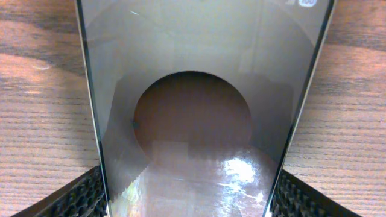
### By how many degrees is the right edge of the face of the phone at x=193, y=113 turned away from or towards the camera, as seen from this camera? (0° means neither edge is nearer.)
0 deg.

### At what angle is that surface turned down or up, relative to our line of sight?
23 deg down.

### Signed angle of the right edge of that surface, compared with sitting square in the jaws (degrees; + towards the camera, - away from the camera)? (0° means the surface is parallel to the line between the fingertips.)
-1

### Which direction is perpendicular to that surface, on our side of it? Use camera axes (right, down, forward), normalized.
(0.00, 0.37, -0.93)

